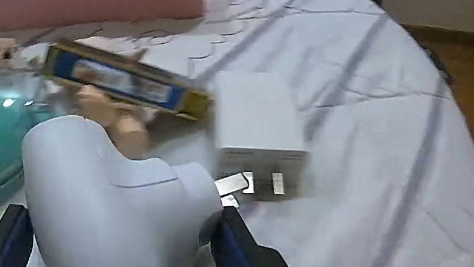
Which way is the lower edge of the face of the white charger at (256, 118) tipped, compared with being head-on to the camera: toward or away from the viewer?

Toward

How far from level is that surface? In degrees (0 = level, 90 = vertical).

1 deg

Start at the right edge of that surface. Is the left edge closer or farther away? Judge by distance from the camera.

Closer

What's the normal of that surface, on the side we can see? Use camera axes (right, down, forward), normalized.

x=0.09, y=-0.69, z=-0.71

